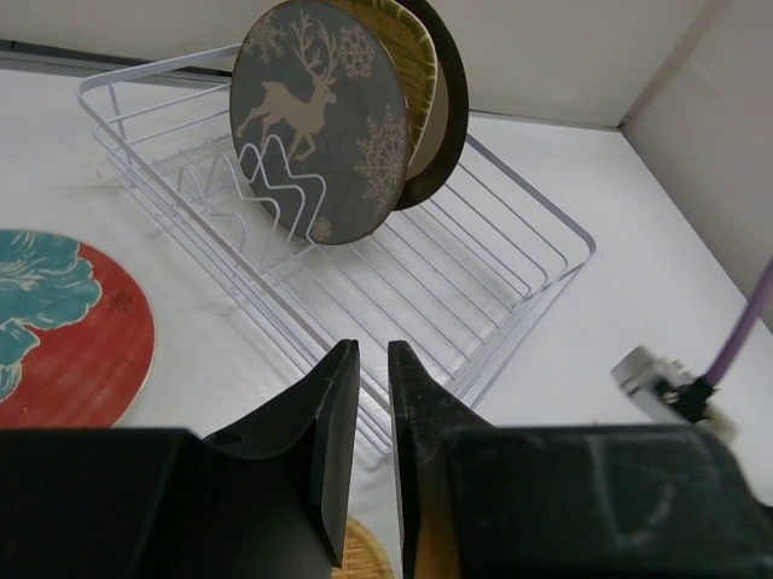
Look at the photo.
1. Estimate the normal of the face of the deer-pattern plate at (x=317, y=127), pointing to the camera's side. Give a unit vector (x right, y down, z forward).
x=-0.56, y=0.37, z=-0.74
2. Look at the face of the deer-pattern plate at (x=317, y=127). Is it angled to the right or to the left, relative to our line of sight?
Left.
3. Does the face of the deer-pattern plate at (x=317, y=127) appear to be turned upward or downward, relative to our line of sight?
Down.
